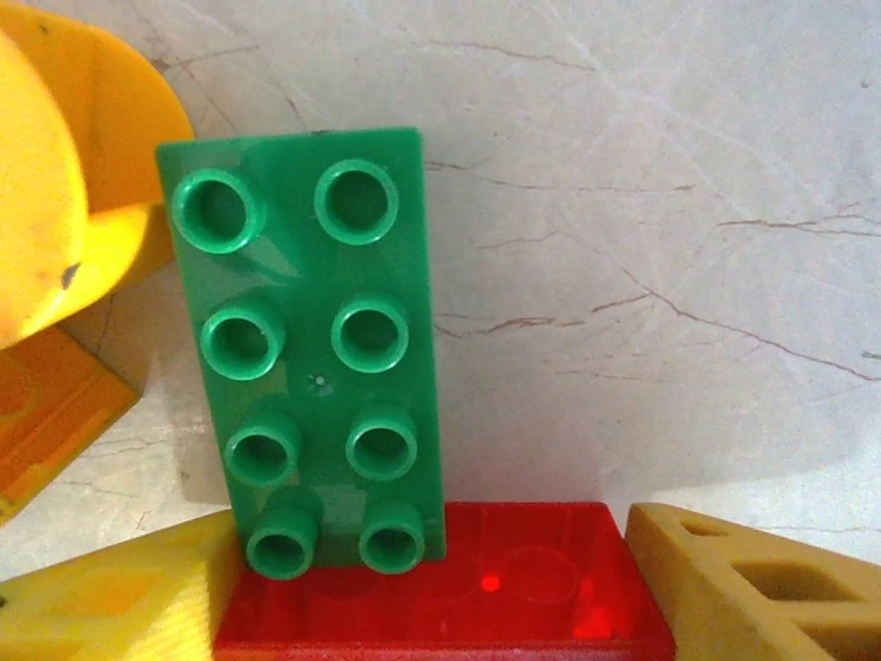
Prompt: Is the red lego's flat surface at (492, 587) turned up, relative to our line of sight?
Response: yep

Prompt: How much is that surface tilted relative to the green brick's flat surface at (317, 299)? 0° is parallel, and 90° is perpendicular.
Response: 87°

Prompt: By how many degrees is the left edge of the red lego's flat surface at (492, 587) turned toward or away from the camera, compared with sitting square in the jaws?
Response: 3° toward

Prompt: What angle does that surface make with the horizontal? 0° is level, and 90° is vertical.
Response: 87°

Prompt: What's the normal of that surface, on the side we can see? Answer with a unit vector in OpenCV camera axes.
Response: (0.04, -0.96, -0.29)

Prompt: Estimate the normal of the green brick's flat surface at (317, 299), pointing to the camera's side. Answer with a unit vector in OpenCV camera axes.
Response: (0.07, 0.34, -0.94)

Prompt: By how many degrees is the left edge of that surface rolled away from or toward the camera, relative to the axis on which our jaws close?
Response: 4° toward

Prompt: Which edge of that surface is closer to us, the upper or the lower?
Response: upper

